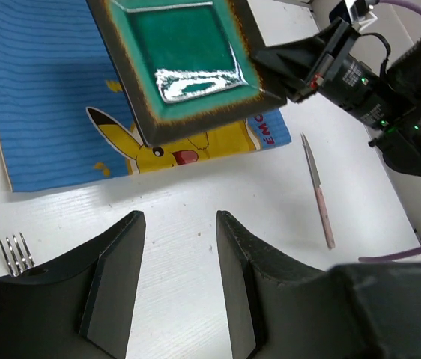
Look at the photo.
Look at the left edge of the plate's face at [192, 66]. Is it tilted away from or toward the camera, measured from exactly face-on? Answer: Toward.
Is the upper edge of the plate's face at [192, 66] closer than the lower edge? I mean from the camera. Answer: Nope.
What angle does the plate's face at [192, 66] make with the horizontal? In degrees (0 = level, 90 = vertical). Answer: 10 degrees.
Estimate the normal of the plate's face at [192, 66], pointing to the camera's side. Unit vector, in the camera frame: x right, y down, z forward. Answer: [0.42, -0.19, -0.89]
